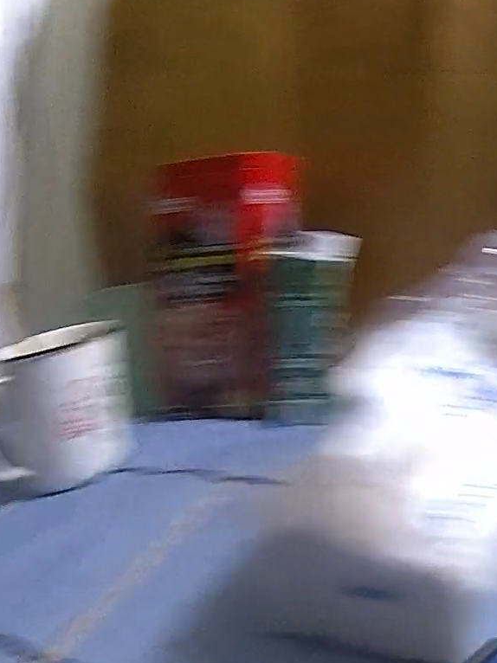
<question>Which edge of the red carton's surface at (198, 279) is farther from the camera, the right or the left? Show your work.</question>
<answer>Normal (right, down, forward): x=-0.36, y=0.17, z=-0.92
Result: the left edge</answer>
